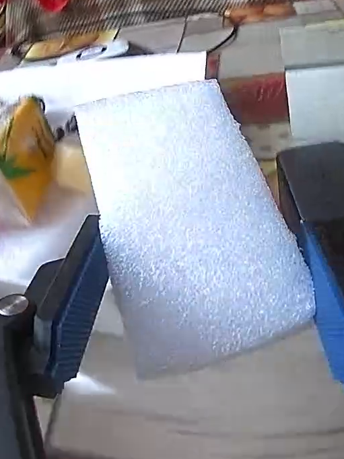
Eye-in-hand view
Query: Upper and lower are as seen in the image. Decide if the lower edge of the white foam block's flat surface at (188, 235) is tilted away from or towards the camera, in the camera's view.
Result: Towards the camera
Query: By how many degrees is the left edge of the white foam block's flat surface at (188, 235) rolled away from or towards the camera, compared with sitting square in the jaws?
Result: 3 degrees away from the camera
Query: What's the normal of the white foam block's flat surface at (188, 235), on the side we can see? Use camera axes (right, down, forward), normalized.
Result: [-0.11, -0.34, -0.93]
